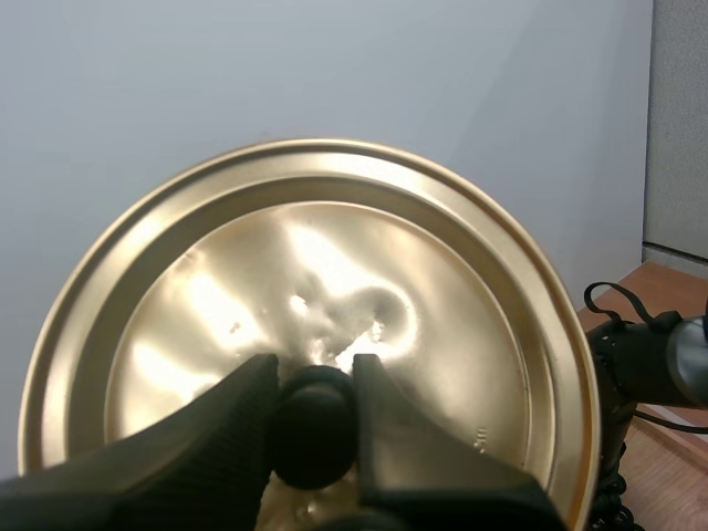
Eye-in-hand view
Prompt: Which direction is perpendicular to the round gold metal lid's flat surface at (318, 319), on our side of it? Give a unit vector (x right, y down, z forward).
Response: [0.00, -0.08, -1.00]

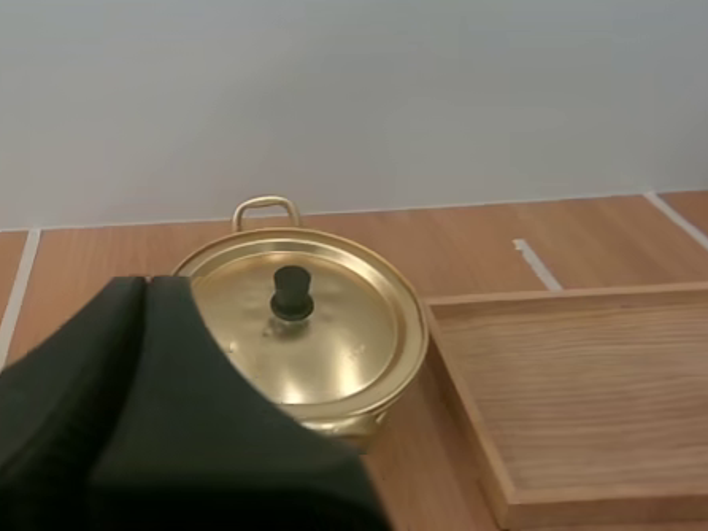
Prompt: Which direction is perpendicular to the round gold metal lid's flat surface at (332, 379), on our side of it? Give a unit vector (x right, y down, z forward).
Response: [0.12, -0.77, -0.63]

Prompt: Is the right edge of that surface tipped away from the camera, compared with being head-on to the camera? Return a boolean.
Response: true

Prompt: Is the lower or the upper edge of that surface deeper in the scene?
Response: the upper edge

